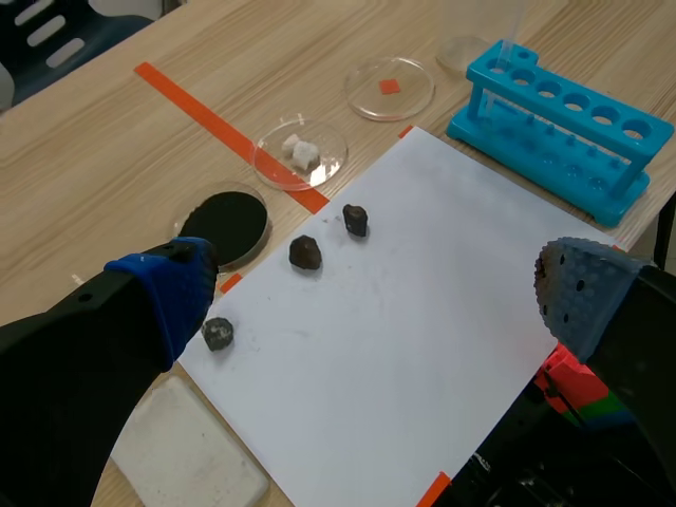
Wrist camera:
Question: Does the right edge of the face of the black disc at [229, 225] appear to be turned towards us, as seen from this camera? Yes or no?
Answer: Yes

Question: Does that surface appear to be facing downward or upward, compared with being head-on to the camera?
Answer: Up

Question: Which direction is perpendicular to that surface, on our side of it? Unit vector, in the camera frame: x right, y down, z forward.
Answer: (-0.14, -0.50, -0.85)

